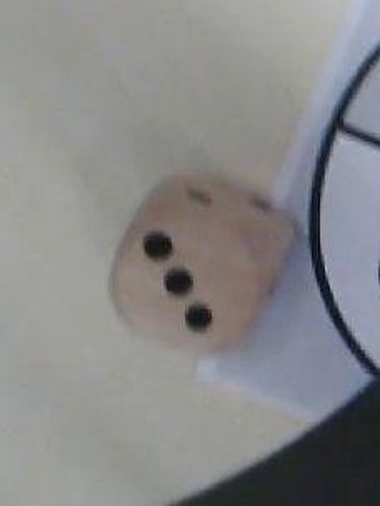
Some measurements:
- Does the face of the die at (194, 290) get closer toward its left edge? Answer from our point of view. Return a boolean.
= false
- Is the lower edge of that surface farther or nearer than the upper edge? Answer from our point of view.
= farther
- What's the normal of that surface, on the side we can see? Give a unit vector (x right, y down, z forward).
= x=-0.24, y=0.25, z=-0.94
